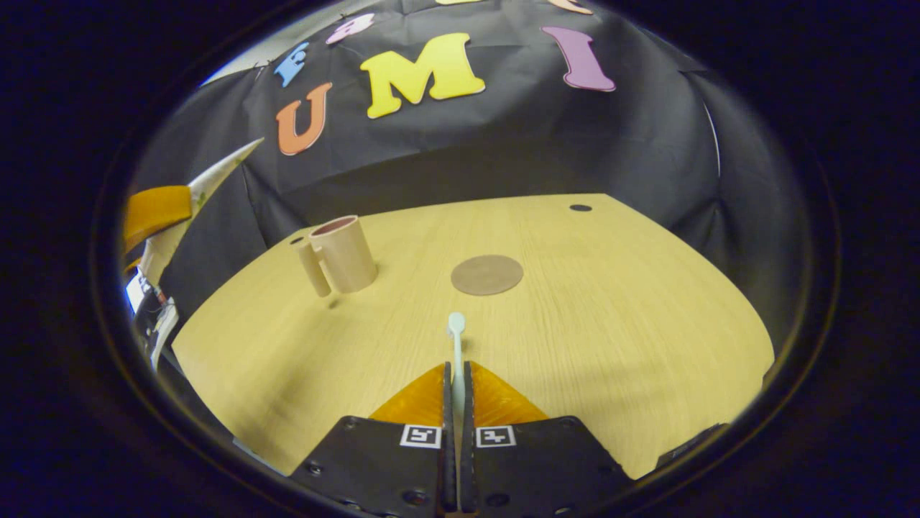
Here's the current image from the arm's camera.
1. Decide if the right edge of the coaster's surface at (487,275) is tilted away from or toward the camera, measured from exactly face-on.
Toward.
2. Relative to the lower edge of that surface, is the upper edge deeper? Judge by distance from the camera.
Yep.
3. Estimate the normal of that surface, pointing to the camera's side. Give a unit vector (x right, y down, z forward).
x=-0.15, y=-0.87, z=-0.48
